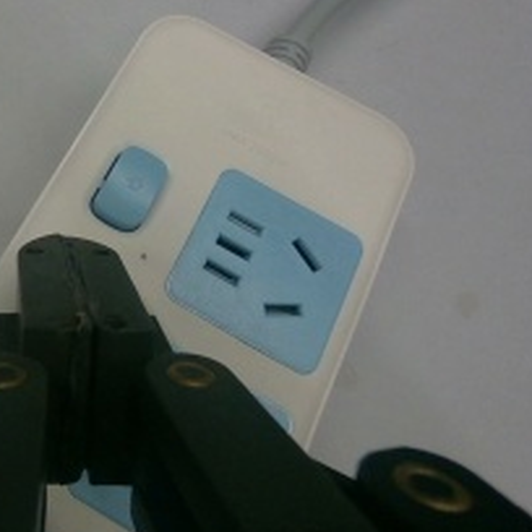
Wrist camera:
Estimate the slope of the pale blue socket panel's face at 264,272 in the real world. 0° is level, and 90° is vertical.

0 degrees

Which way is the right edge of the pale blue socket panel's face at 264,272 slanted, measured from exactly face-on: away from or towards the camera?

away

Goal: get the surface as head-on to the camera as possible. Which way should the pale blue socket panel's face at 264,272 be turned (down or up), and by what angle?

turn it 16 degrees down

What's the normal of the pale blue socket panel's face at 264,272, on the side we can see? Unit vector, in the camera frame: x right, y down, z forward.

x=0.45, y=-0.25, z=-0.86

